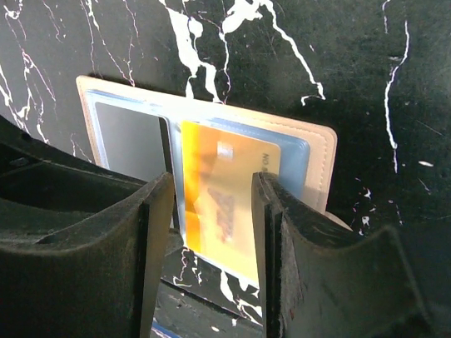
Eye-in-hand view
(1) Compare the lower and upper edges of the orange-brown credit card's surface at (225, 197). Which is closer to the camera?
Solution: The upper edge
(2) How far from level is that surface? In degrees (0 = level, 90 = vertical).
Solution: 3 degrees
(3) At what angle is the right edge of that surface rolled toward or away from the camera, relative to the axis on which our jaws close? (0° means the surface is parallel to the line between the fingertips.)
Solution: Toward the camera by 31 degrees
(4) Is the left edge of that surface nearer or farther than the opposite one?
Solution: Farther
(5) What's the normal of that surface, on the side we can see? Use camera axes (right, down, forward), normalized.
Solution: [-0.50, 0.44, -0.74]
